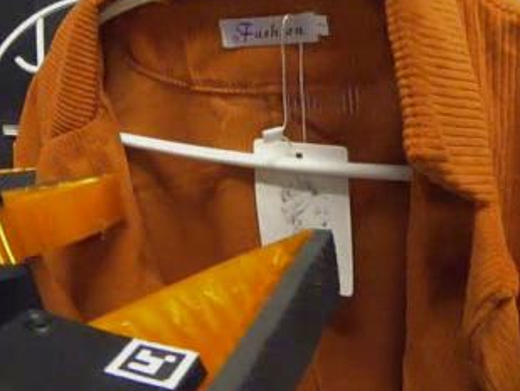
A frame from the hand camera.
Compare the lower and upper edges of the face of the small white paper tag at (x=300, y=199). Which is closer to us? upper
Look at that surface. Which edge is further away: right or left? left
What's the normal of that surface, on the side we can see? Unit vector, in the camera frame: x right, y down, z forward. x=-0.48, y=0.30, z=-0.82
